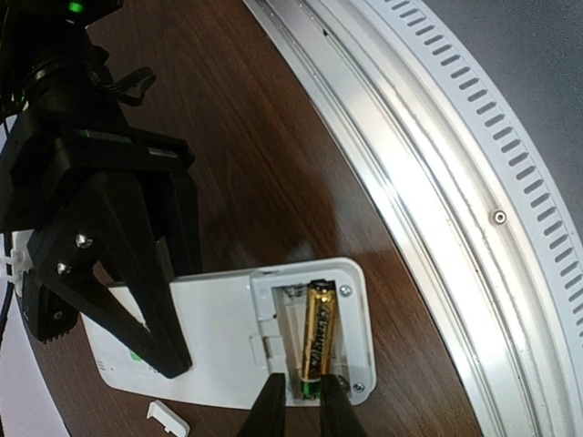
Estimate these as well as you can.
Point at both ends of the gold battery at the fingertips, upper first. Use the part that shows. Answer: x=325, y=280 and x=309, y=398
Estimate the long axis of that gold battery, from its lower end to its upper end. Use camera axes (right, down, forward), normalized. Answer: x=0.10, y=-0.99, z=-0.05
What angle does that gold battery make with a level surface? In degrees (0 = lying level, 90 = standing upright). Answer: 2 degrees
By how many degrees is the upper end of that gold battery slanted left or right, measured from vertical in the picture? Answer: 8 degrees right
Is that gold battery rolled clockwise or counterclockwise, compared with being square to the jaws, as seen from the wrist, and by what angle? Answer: 6 degrees clockwise
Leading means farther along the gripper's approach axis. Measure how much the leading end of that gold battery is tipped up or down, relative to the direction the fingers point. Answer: 70 degrees up
